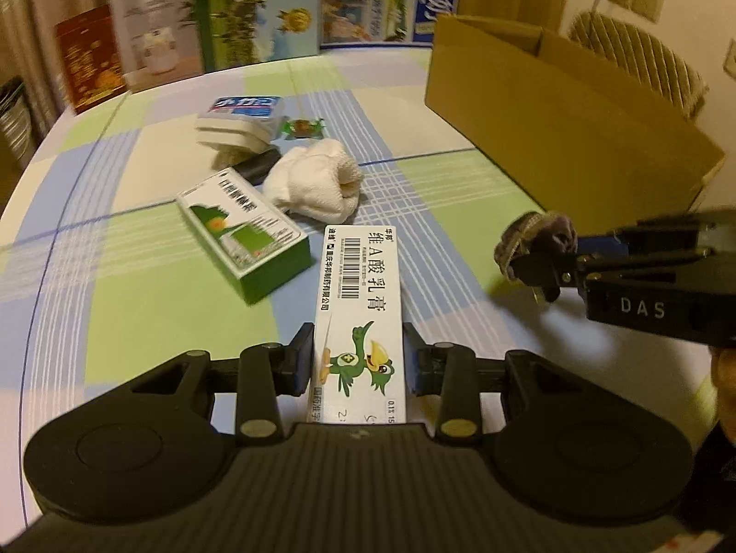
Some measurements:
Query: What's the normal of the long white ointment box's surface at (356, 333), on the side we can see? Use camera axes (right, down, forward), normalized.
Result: x=0.01, y=-0.61, z=-0.79
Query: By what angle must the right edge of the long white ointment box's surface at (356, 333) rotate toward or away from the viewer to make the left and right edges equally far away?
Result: turn it 1 deg away from the viewer
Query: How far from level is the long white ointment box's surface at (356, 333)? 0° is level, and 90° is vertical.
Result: 5 deg
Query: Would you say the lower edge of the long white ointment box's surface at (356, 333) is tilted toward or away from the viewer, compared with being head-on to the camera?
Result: toward
